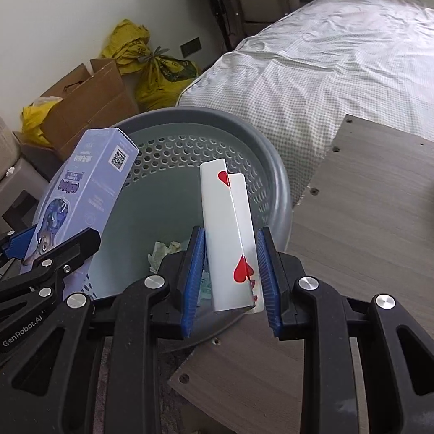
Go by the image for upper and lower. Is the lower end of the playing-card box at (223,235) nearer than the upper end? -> Yes
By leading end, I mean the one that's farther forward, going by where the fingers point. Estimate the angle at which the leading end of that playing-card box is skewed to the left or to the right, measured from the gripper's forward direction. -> 11° left
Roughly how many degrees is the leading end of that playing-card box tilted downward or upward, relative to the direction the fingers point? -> 34° up
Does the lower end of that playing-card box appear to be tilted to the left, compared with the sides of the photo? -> No
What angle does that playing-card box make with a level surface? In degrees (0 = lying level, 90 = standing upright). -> 4°
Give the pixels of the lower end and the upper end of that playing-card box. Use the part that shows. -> (235,309) and (212,160)
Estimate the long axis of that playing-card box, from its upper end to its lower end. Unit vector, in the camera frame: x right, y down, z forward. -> [0.12, 0.85, -0.51]
